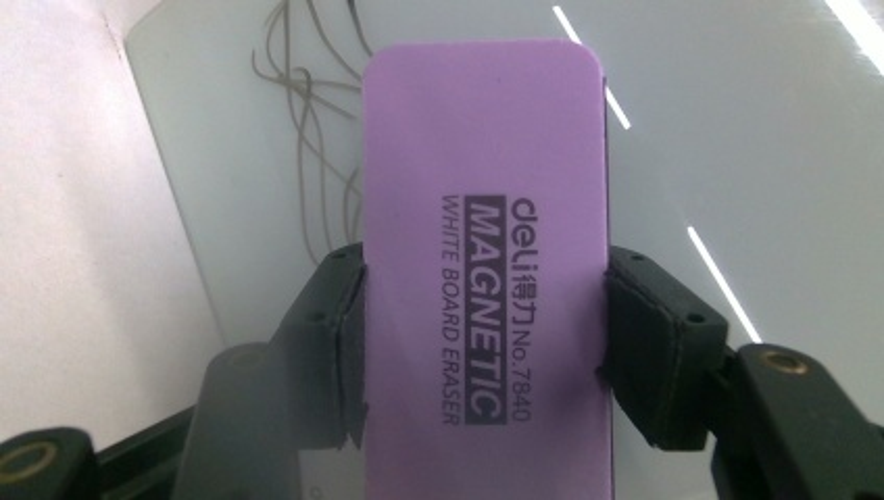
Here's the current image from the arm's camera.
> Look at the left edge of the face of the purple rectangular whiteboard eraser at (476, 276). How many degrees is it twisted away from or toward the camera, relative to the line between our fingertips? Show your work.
Normal (right, down, forward): [-0.05, -0.05, -1.00]
Line between the fingertips: [1.00, 0.01, 0.01]
Result: 4° away from the camera
